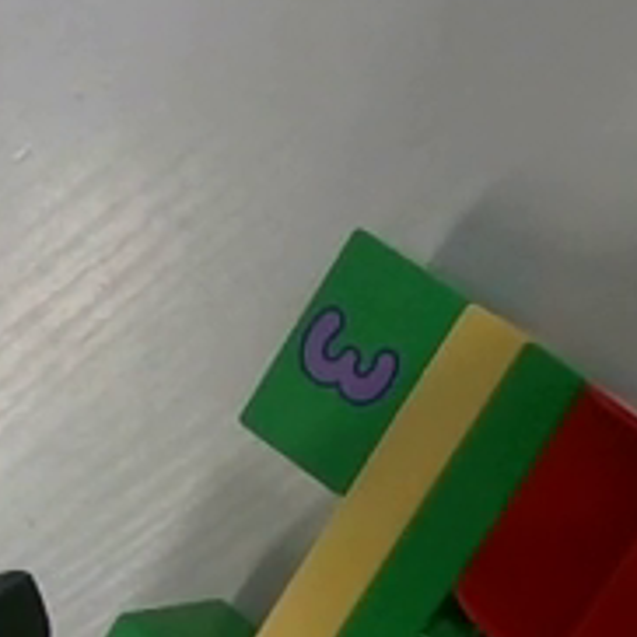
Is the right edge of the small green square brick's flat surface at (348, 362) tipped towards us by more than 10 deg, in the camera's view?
Yes.
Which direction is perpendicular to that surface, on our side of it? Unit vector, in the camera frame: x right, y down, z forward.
x=-0.39, y=-0.16, z=-0.91
